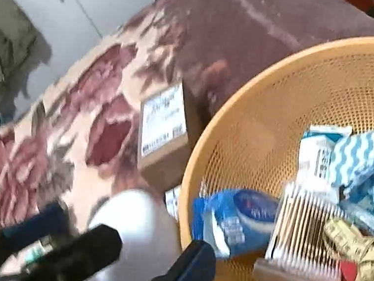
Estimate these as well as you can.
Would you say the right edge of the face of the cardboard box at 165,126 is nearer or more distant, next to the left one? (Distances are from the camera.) nearer
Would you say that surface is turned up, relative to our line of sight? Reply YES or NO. YES
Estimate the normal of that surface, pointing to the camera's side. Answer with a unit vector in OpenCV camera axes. x=-0.50, y=-0.64, z=-0.58
